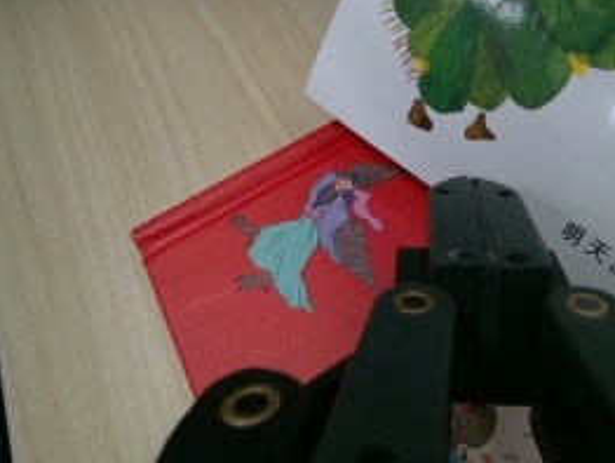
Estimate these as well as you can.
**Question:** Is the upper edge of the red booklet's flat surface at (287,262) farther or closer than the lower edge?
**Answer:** farther

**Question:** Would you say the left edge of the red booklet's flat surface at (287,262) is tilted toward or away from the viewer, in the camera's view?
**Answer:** away from the viewer

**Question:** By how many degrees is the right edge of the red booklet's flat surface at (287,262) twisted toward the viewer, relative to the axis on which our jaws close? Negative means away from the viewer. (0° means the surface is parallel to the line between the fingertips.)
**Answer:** 4

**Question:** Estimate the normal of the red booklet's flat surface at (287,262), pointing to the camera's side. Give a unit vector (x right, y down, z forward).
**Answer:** [-0.25, -0.42, -0.87]

